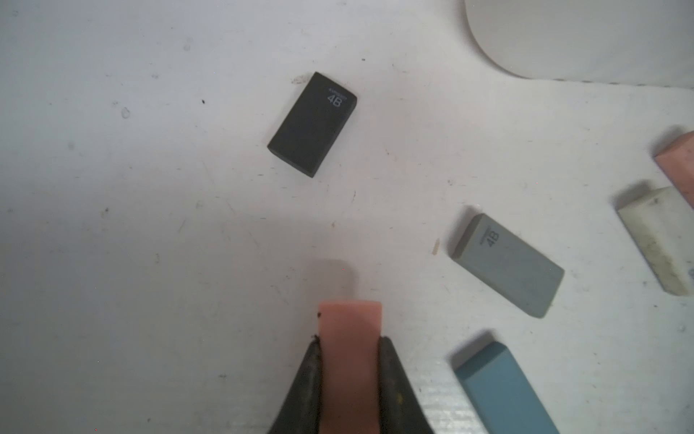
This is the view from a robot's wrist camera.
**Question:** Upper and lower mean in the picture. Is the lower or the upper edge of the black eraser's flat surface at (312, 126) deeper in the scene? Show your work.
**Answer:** Normal (right, down, forward): x=0.07, y=-0.10, z=-0.99
Result: upper

